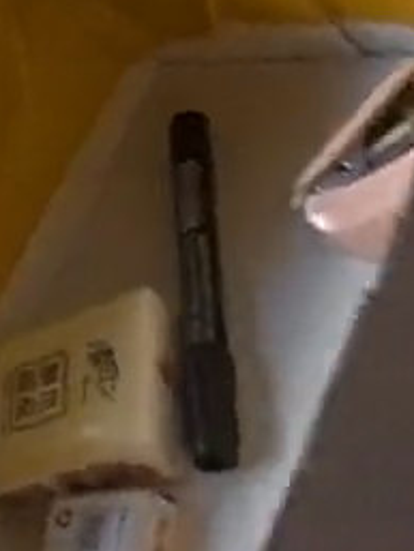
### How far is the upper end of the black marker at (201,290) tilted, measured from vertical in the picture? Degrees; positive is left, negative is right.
4

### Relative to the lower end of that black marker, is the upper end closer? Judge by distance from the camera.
no

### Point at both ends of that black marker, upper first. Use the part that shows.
(189,109) and (214,471)

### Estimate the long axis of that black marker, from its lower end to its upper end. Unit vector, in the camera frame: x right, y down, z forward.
(-0.06, -0.81, 0.58)

